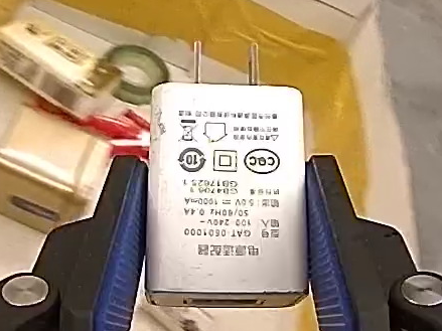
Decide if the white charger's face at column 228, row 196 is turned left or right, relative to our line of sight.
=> Right
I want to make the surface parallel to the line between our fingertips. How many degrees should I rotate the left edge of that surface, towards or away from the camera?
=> Turn it away from the camera by 8°
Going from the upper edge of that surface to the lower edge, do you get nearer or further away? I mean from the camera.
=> Nearer
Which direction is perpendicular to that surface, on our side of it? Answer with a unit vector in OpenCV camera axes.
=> (0.15, -0.26, -0.95)
